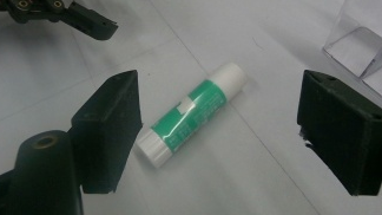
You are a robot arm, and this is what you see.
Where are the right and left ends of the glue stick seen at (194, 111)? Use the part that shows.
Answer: (240, 69) and (146, 155)
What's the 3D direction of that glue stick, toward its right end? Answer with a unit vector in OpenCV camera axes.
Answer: x=0.71, y=-0.64, z=0.29
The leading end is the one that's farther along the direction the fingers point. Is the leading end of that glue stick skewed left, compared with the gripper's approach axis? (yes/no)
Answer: No.
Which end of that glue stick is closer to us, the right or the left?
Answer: The left end.
